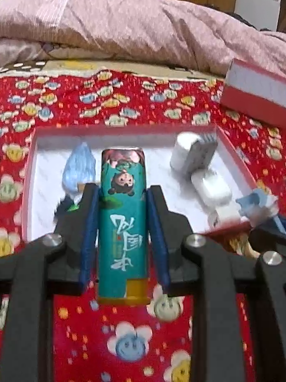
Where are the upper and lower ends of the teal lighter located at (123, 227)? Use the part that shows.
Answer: (121, 147) and (125, 305)
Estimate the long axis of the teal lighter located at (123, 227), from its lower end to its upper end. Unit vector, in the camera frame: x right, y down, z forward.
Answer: (-0.06, -0.94, 0.34)
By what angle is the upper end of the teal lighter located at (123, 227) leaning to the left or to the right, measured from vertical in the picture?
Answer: left by 1°
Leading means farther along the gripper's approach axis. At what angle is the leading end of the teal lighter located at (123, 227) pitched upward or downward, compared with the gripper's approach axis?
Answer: up by 40°
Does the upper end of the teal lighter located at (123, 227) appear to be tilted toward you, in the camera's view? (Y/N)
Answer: N
